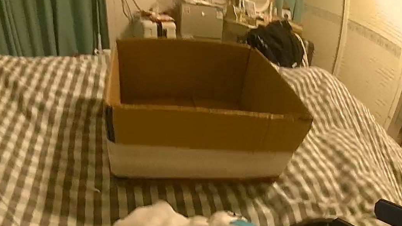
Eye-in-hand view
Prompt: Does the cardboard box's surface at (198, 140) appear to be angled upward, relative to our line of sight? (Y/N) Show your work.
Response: Normal (right, down, forward): (0.22, 0.57, -0.80)
Result: N

